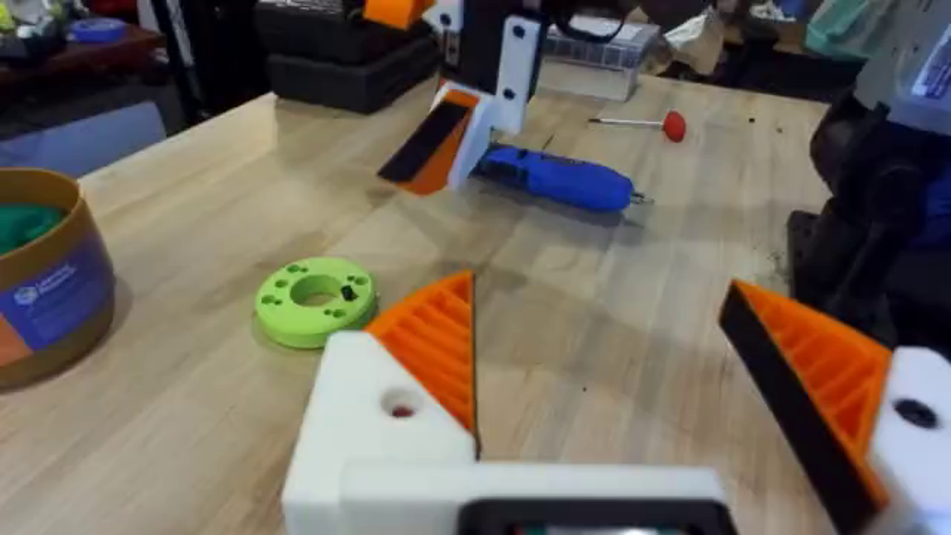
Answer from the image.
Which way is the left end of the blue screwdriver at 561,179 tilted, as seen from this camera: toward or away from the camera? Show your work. Ends: left 478,156; right 647,202
Axis, right to left (right, down, forward): x=-0.88, y=-0.31, z=0.36
Result: away
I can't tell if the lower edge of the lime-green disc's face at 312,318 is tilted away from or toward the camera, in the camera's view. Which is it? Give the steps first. Normal (right, down, forward): x=0.03, y=-0.79, z=-0.61
Result: toward
